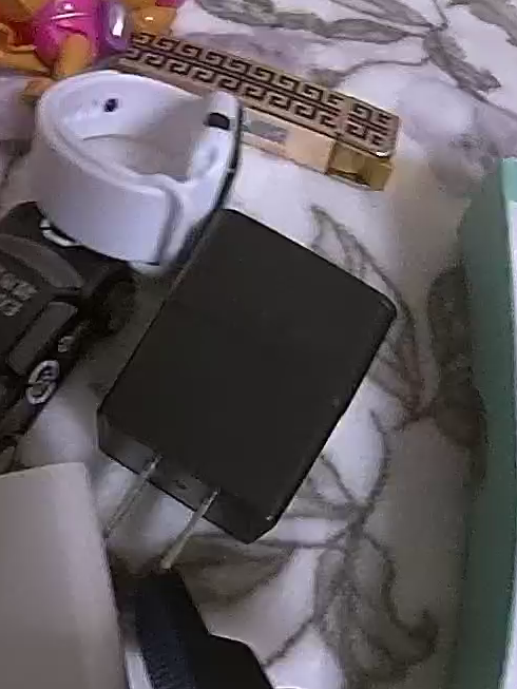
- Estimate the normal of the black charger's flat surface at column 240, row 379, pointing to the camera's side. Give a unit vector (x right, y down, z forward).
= x=0.18, y=-0.34, z=-0.92
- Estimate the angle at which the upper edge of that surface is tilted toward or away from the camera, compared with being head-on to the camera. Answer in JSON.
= {"direction": "away", "degrees": 17}
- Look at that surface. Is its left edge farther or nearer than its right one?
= nearer
